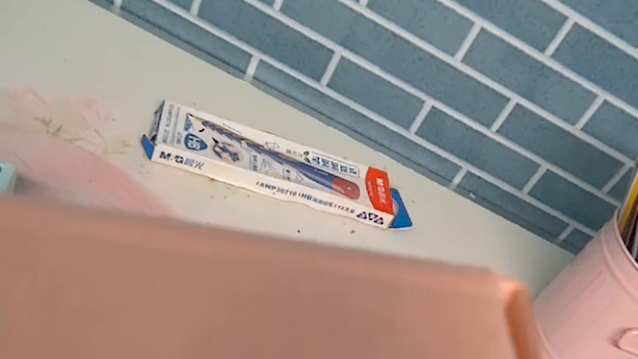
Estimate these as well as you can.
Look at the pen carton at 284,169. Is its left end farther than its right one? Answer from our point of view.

Nope

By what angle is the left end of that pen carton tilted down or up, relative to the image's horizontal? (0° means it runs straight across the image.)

18° up

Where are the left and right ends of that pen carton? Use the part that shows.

146,124 and 414,212

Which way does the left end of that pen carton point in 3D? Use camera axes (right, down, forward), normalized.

[-0.92, -0.28, -0.27]

